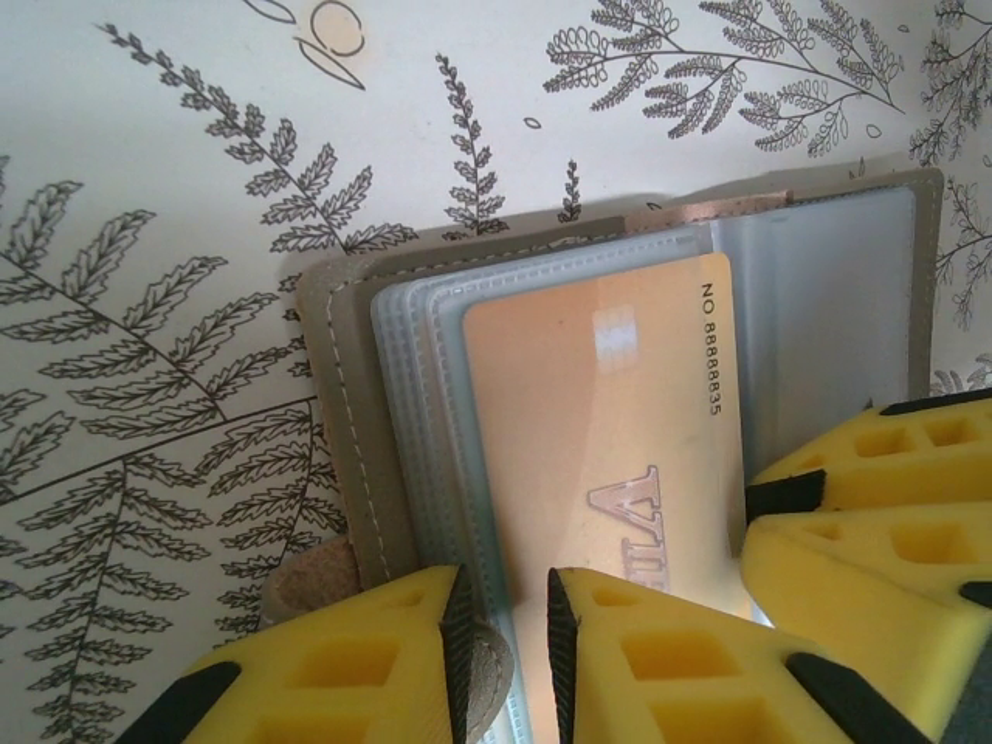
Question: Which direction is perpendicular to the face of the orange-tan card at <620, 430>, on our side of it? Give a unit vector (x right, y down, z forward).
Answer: [0.47, 0.13, -0.87]

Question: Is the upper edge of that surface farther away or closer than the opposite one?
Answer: Closer

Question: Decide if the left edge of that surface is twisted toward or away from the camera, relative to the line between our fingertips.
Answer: Toward

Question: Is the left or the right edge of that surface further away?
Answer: Right

